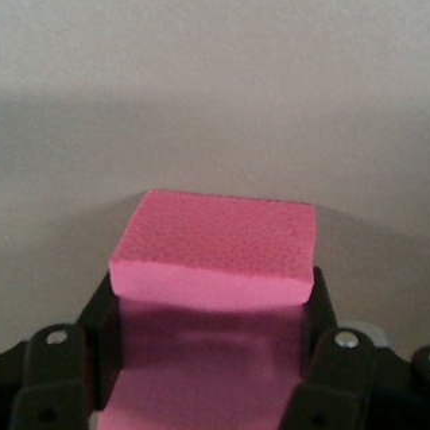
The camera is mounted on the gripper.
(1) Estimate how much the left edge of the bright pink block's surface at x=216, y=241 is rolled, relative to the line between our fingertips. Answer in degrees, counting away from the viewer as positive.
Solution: -7
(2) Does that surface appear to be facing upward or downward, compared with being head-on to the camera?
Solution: up
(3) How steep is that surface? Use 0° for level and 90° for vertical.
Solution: 83 degrees
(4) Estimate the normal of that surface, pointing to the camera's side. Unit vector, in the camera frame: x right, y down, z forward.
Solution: [0.08, -0.88, -0.46]
